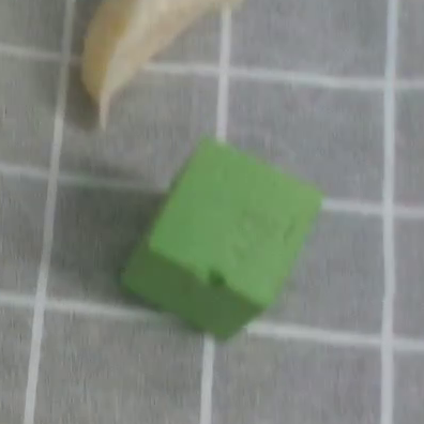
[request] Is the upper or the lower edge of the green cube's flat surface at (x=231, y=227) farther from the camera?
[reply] the upper edge
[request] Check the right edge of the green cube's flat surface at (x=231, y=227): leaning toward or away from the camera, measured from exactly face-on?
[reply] away from the camera
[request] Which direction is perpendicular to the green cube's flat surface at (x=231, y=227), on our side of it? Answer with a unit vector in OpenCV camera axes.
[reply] [0.27, -0.38, -0.89]
